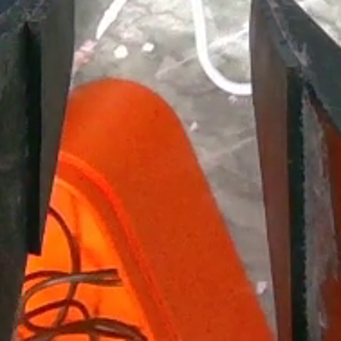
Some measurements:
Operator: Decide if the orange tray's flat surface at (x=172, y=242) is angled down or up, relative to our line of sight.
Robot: up
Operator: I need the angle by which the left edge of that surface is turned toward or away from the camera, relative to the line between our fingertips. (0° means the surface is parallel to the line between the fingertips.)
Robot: toward the camera by 62°
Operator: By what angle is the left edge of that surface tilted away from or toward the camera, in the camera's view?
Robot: toward the camera by 62°
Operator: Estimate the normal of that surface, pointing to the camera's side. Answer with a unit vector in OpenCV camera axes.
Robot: [0.87, -0.23, -0.44]
